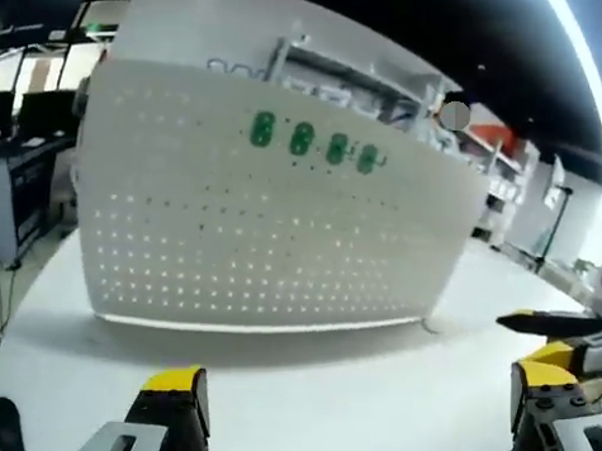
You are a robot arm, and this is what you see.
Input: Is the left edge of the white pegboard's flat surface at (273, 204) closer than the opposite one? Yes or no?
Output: yes
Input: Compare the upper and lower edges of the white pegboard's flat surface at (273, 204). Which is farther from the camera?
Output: the lower edge
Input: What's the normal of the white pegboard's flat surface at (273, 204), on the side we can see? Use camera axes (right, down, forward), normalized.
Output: [0.28, 0.39, -0.88]
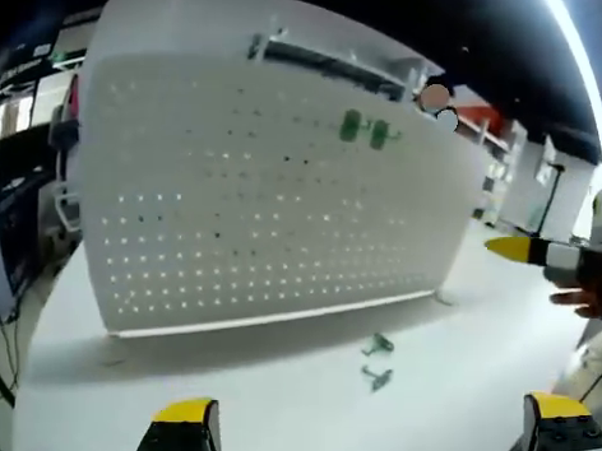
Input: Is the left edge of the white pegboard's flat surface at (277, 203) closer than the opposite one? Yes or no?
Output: yes
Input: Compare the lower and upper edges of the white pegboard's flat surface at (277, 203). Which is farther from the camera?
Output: the lower edge
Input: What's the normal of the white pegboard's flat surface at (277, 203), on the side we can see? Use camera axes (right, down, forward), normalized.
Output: [0.36, 0.37, -0.85]
